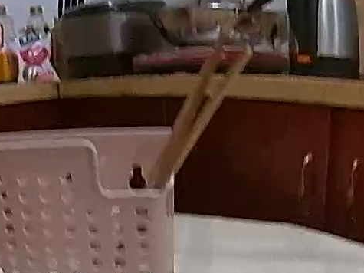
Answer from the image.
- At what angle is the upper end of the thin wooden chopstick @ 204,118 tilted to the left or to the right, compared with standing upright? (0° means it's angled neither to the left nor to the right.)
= 30° to the right.
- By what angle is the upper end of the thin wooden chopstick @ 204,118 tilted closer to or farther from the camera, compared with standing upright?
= 24° closer to the camera.
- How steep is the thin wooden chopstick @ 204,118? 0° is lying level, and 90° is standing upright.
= 54°.
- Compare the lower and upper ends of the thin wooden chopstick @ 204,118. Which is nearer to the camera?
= The upper end.
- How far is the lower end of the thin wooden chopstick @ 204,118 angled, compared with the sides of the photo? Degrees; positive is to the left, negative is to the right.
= 32
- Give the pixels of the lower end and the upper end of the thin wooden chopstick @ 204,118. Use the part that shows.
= 159,191 and 250,46
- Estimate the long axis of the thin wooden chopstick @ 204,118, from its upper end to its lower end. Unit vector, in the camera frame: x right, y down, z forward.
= x=-0.45, y=0.75, z=0.48
